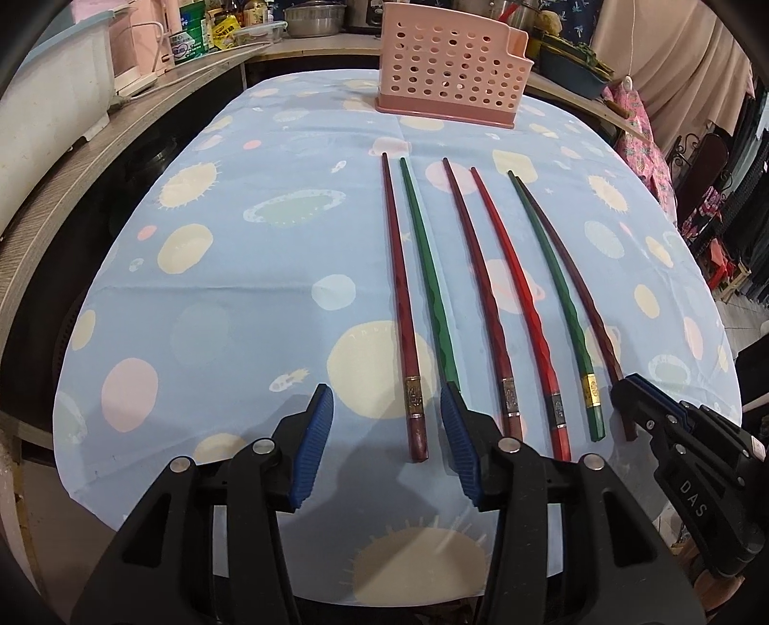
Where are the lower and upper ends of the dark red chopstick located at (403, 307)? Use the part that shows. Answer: (419, 461) and (383, 153)
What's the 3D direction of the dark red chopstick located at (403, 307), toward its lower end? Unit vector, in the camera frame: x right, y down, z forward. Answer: [0.07, 0.87, -0.49]
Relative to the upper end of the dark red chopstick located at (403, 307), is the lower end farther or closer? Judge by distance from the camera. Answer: closer
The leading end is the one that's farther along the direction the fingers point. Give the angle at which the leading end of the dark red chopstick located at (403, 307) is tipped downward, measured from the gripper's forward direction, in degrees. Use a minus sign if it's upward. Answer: -45
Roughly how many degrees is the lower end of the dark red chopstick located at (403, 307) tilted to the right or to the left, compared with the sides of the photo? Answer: 7 degrees to the right
